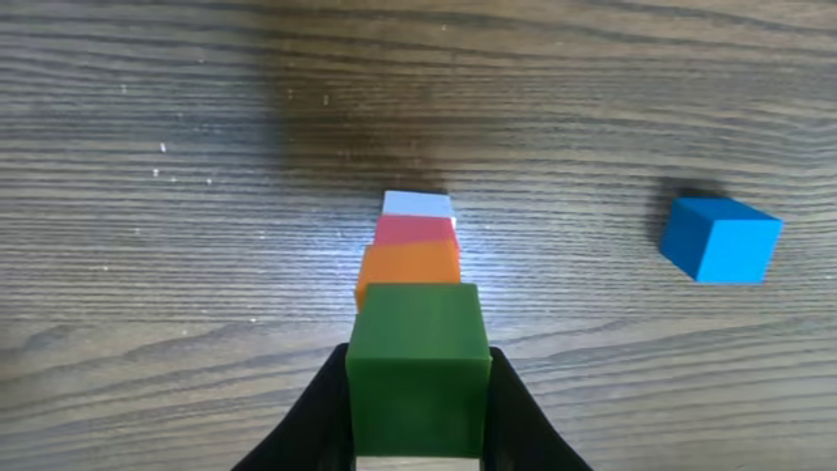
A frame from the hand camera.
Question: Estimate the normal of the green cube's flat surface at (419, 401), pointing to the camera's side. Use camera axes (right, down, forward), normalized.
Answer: [-0.01, 0.24, -0.97]

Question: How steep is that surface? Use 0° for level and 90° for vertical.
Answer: 8°

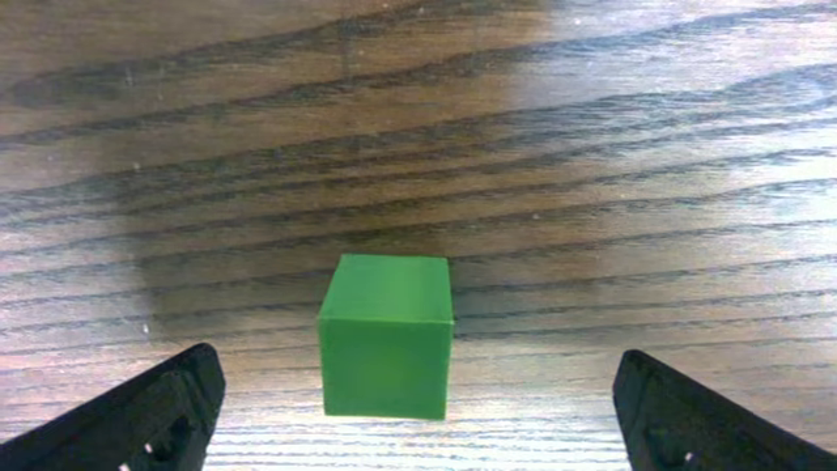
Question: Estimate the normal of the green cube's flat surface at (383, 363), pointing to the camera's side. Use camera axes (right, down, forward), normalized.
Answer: [-0.01, 0.37, -0.93]

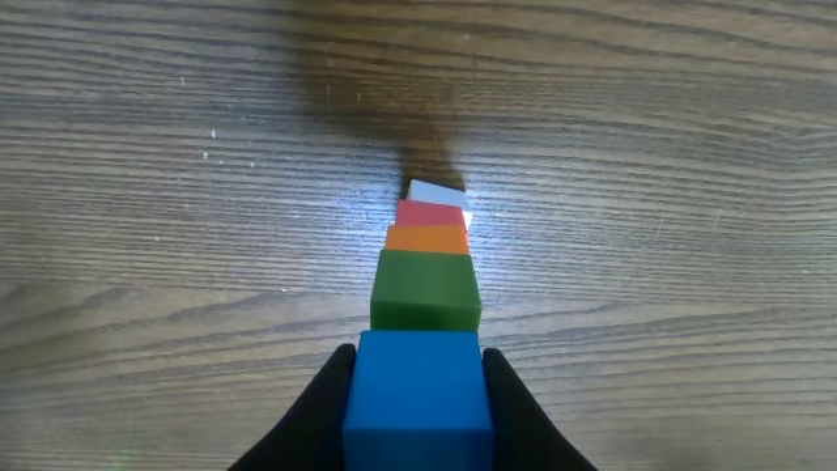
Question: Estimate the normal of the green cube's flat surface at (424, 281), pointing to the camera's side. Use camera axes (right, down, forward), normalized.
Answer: [0.05, -0.86, -0.51]

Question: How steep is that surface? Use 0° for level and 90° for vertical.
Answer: 83°

